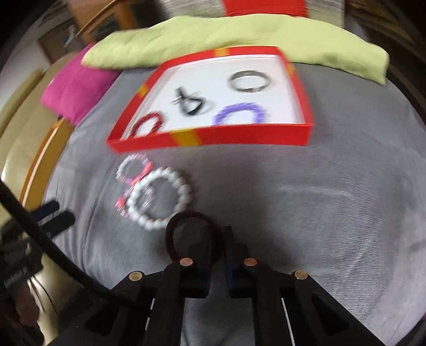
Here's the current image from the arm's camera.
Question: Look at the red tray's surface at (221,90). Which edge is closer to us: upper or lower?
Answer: The lower edge.

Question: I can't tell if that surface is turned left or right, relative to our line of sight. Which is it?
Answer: Left.

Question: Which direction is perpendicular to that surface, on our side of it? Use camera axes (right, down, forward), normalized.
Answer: [-0.25, -0.49, -0.84]

